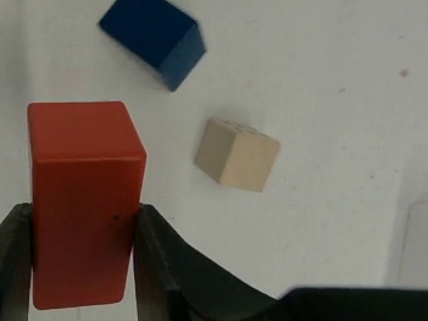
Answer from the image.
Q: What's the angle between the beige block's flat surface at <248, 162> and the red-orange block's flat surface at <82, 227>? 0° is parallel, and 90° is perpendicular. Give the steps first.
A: Normal (right, down, forward): (0.48, 0.34, -0.81)
Other normal: (0.37, 0.55, -0.75)
Result: 14°
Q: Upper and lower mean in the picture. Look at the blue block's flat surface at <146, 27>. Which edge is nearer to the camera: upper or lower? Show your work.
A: Normal (right, down, forward): (-0.12, -0.12, -0.99)
Result: lower
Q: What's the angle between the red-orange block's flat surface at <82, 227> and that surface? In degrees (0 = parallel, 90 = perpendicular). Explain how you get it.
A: Normal (right, down, forward): (0.37, 0.55, -0.75)
Other normal: (-0.12, -0.12, -0.99)
Result: 51°
